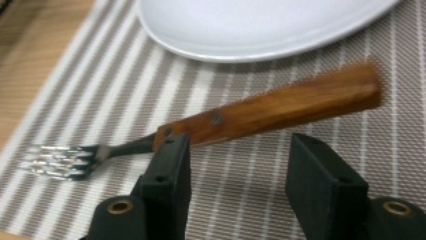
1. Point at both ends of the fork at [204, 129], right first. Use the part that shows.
[380, 84] and [27, 174]
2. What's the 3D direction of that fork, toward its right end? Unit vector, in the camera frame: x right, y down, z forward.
x=0.83, y=-0.22, z=-0.51
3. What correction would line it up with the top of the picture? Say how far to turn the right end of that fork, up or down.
turn it down by 14 degrees
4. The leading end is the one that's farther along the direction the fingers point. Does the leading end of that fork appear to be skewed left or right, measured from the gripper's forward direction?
left
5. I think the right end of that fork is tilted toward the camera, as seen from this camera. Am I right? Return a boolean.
true
